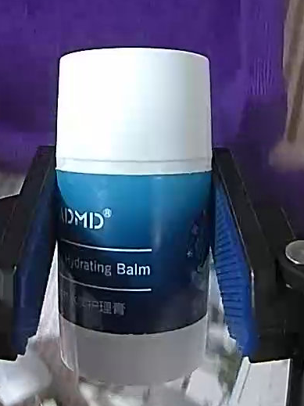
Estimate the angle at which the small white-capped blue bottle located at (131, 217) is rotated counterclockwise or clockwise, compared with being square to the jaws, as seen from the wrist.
counterclockwise by 3°
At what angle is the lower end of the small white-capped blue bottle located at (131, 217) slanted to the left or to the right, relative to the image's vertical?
to the right by 2°
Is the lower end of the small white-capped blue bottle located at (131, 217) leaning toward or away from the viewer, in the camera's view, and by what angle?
away from the viewer by 3°
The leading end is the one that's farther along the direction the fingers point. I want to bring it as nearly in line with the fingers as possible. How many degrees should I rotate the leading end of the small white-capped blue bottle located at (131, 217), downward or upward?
turn it downward by 57°
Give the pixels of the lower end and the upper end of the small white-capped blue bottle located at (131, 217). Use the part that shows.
(138, 384) and (124, 48)
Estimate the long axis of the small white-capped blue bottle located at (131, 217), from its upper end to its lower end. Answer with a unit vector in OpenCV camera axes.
[0.05, 1.00, 0.02]
